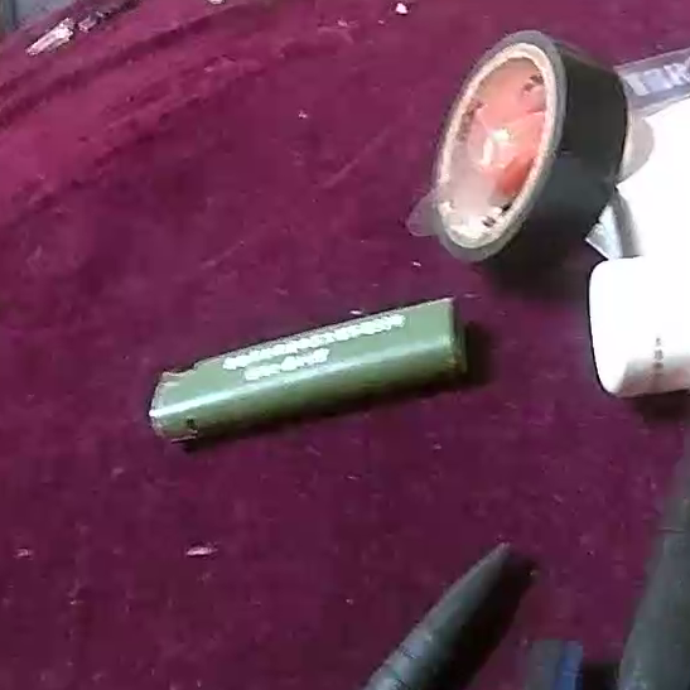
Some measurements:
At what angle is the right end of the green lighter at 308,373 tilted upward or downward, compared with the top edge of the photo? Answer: Upward by 15°
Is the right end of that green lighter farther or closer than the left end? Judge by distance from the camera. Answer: Closer
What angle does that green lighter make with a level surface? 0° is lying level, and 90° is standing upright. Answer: 1°
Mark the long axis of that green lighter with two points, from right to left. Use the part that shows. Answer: 469,333 and 149,419
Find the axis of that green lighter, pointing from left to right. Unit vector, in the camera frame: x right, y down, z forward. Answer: (0.92, -0.23, -0.32)
